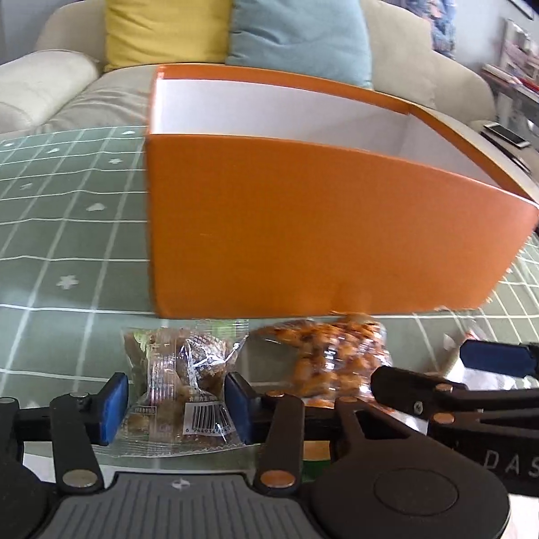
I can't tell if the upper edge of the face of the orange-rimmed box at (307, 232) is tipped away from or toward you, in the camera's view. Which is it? Toward
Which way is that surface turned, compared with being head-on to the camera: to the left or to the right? Right
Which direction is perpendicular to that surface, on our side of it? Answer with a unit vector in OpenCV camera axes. x=0.21, y=0.69, z=-0.70
